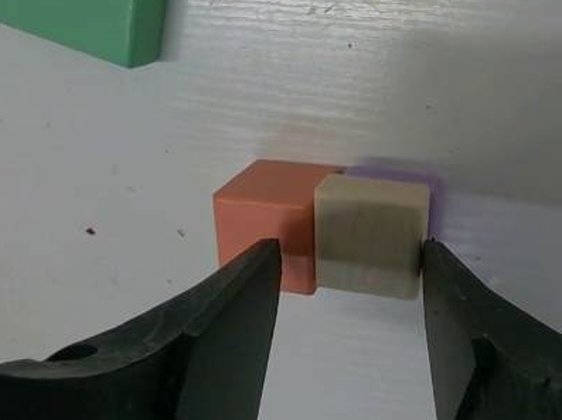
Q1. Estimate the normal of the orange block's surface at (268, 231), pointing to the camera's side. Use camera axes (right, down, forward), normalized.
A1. x=-0.36, y=0.38, z=-0.85

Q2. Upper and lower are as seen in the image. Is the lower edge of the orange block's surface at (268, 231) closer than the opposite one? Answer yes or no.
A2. No

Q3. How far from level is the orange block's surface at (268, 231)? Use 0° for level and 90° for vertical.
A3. 1°

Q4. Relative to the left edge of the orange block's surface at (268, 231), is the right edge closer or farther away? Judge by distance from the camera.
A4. Closer

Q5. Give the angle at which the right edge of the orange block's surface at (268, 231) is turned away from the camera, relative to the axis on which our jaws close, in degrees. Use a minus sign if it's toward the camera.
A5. -12

